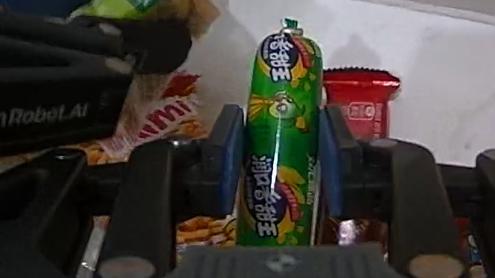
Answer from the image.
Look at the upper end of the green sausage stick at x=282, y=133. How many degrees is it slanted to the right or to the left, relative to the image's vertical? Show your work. Ends: upper x=289, y=18; lower x=276, y=247
Result: To the right by 3°.
